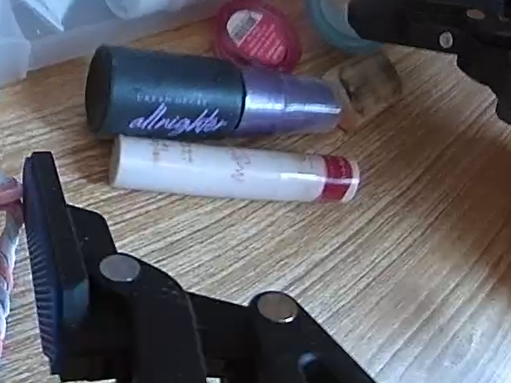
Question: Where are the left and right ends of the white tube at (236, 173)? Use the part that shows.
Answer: (111, 160) and (359, 182)

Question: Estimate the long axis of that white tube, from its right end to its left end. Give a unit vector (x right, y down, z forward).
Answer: x=-0.88, y=-0.09, z=-0.46

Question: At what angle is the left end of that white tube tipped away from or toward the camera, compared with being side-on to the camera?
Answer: toward by 27°

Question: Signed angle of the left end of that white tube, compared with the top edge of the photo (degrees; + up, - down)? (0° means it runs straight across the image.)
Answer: 5

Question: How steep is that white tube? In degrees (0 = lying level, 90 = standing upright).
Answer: 0°

